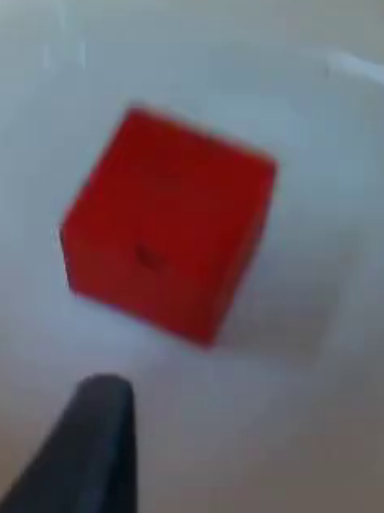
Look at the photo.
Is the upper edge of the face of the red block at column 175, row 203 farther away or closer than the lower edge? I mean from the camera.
Farther away.
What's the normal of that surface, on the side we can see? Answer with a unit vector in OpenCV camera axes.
(0.04, -0.40, -0.92)
